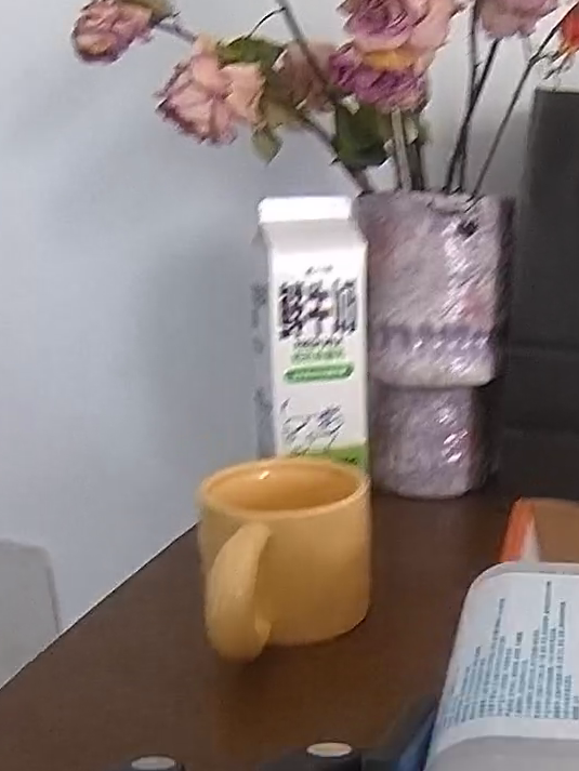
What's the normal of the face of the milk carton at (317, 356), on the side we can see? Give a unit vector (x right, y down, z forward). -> [0.25, 0.16, -0.95]
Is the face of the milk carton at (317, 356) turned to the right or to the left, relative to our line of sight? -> To the right.
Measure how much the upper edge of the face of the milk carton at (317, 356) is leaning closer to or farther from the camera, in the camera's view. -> Closer to the camera by 8°.
